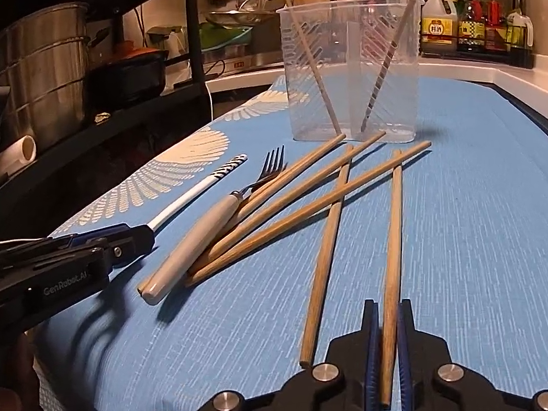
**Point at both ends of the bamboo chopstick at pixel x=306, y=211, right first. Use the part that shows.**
x=431, y=142 and x=187, y=285

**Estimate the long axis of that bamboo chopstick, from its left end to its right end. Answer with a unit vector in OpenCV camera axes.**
[0.79, -0.42, 0.46]

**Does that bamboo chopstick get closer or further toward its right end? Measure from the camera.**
further

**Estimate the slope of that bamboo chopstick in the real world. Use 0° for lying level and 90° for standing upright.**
1°

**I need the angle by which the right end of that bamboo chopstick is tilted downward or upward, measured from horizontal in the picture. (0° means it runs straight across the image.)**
30° up

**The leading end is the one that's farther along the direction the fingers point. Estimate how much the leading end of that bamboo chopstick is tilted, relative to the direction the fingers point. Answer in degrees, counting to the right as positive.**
38

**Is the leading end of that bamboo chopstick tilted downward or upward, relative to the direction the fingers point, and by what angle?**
20° up

